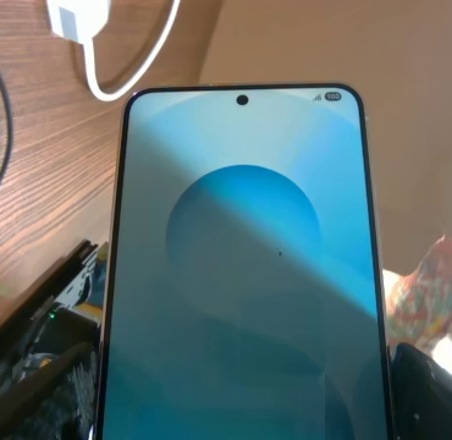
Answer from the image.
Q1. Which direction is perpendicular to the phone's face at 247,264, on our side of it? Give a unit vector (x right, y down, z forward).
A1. x=-0.07, y=-0.25, z=-0.97

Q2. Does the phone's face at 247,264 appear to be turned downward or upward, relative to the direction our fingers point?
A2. Upward.

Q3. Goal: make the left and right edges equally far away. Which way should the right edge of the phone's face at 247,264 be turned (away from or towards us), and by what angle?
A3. Turn it away from us by 1 deg.

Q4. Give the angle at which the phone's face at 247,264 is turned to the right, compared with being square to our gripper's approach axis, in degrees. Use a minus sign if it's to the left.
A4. -2

